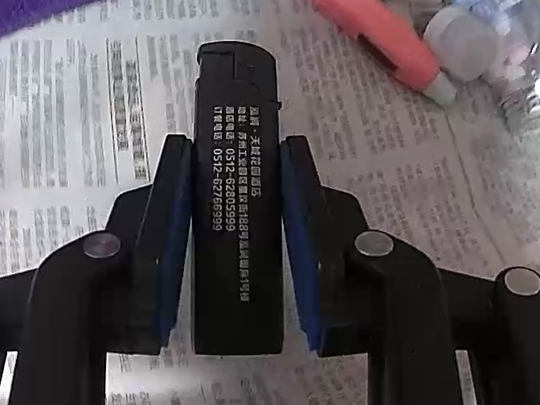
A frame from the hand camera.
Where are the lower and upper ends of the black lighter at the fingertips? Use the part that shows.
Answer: (235, 356) and (237, 41)
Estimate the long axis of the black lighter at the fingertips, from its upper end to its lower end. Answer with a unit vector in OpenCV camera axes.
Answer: x=0.02, y=0.98, z=-0.17
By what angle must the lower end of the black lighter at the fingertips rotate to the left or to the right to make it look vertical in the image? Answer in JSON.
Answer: {"turn": "none", "degrees": 0}
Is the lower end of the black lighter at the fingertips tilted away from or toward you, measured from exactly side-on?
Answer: toward
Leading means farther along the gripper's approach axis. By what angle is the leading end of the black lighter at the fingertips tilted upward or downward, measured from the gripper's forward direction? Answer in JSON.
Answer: {"direction": "up", "degrees": 44}
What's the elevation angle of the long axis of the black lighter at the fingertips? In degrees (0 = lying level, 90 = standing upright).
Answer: 2 degrees
